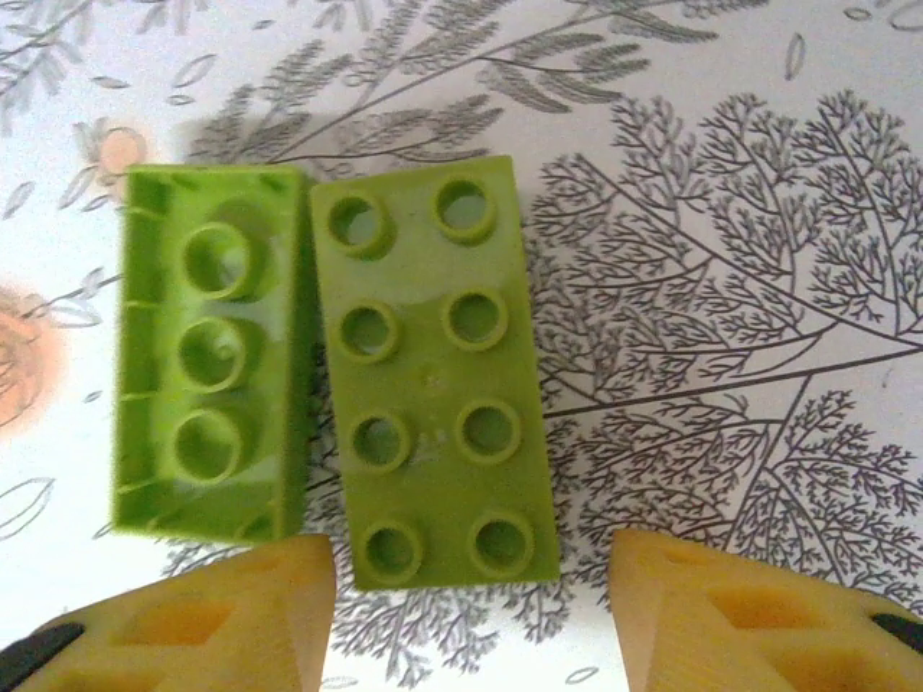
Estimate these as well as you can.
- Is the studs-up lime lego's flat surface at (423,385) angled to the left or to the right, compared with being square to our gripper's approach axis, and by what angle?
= 7 degrees left.
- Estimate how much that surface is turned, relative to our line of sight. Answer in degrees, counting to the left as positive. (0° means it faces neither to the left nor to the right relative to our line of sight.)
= 10
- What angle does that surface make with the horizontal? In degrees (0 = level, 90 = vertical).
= 1 degree.
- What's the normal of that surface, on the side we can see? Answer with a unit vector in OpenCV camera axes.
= (-0.11, -0.01, -0.99)
